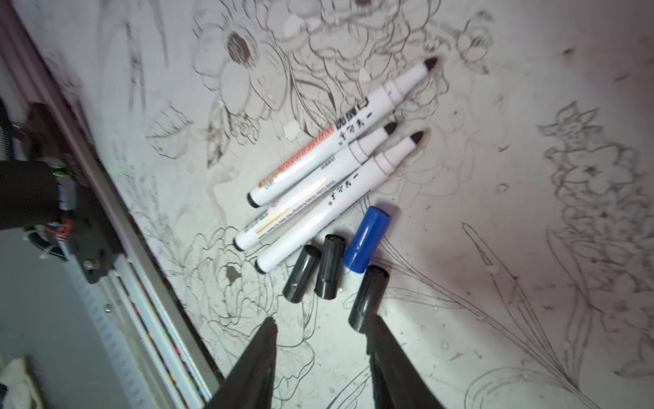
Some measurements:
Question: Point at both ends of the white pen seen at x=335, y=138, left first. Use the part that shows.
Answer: x=250, y=204 and x=436, y=58

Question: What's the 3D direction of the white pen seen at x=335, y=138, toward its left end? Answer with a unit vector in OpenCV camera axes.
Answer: [-0.79, 0.48, 0.38]

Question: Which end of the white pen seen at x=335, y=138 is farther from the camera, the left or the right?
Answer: The left end

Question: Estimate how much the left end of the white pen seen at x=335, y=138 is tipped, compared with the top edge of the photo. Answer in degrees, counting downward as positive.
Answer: 38

